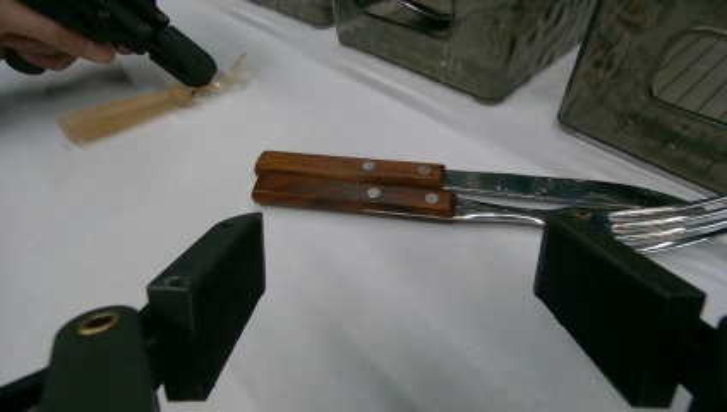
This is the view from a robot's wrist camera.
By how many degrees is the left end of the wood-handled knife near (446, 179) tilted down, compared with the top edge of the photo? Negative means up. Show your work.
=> Ends: left (256, 161); right (683, 202)
Result: -6
